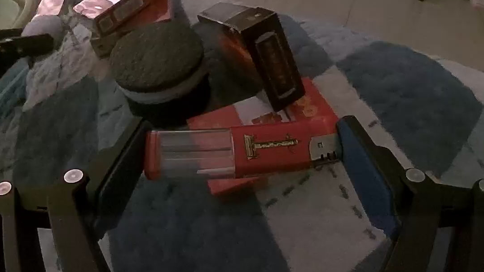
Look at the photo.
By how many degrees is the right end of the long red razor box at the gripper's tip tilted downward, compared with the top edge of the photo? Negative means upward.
-6
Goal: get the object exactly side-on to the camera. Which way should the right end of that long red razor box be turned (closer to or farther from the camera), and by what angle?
Turn it 6° closer to the camera.
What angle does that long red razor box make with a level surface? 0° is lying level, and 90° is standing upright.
6°.
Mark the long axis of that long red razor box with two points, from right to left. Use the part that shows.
(339, 137) and (143, 158)
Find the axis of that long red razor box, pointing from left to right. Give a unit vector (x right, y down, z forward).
(0.99, -0.10, 0.09)
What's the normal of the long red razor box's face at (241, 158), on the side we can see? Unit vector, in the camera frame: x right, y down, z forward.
(0.05, -0.32, -0.94)
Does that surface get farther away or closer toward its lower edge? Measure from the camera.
Closer.
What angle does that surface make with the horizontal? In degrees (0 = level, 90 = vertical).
13°.
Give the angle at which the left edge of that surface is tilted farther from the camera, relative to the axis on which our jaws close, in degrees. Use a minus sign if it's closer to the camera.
-2
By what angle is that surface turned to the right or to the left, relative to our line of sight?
3° right.
